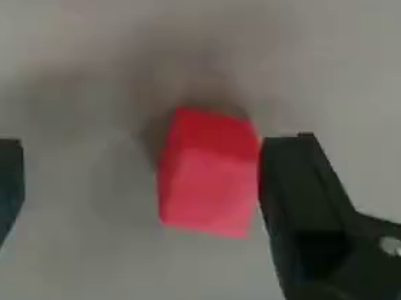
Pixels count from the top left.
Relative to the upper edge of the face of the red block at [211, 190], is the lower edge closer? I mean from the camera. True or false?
false
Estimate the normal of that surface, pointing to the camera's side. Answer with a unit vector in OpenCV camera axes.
x=0.06, y=0.49, z=-0.87
